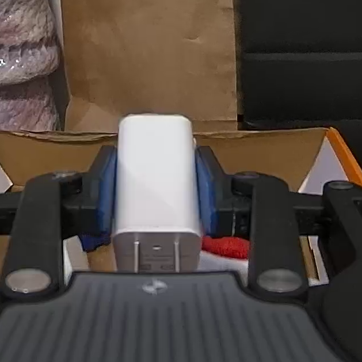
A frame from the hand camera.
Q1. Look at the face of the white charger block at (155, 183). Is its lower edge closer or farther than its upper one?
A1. closer

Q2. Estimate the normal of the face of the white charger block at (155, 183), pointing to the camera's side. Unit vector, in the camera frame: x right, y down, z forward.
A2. [0.02, -0.61, -0.79]

